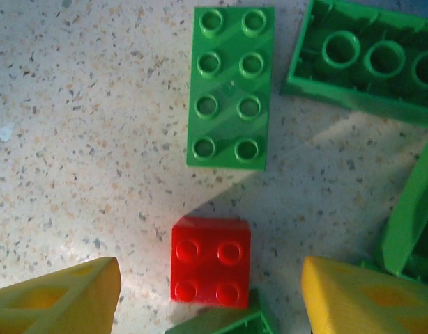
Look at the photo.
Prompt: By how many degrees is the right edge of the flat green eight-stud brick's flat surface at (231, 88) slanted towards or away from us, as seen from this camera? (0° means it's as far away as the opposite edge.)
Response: Towards us by 1°

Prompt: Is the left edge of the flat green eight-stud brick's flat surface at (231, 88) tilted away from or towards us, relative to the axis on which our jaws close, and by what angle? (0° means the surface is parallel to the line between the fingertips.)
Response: Away from us by 6°

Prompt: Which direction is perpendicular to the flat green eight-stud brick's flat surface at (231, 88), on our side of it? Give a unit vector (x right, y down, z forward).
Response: [-0.08, 0.01, -1.00]

